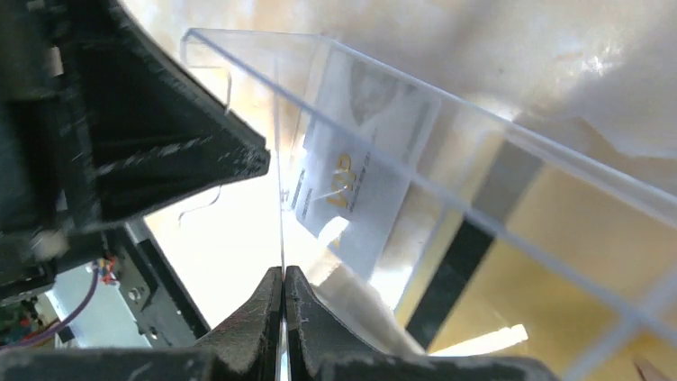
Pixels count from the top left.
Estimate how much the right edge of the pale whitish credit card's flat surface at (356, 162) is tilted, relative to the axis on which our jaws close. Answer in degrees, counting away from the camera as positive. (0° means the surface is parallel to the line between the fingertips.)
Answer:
-43
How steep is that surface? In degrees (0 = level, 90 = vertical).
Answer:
1 deg
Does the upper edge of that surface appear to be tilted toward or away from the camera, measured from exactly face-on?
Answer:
toward
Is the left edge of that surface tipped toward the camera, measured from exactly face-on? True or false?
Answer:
false
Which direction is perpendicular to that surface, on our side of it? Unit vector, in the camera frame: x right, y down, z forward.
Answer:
[-0.59, 0.25, -0.76]
